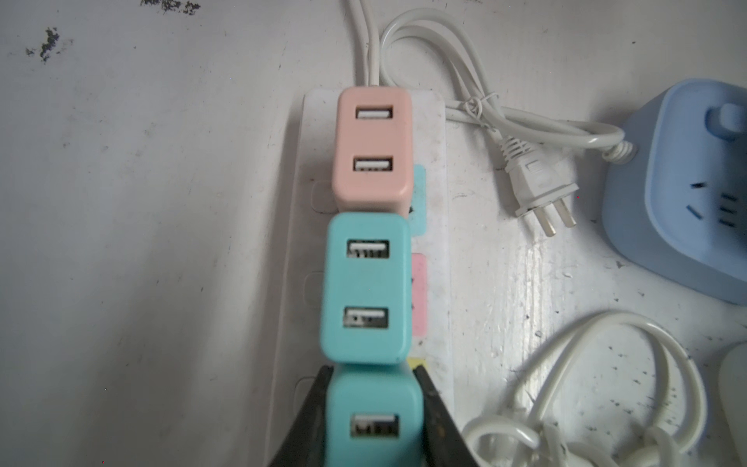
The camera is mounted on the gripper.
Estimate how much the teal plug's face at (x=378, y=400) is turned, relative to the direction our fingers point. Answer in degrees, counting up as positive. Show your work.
Normal (right, down, forward): x=-0.01, y=-0.18, z=-0.98
Fingers: x=-0.02, y=-0.47, z=0.88
Result: 38
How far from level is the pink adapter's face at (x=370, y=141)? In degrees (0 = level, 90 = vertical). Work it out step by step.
Normal (right, down, forward): x=-0.03, y=-0.26, z=-0.96
Up: x=-0.03, y=-0.22, z=-0.97
Result: 3°
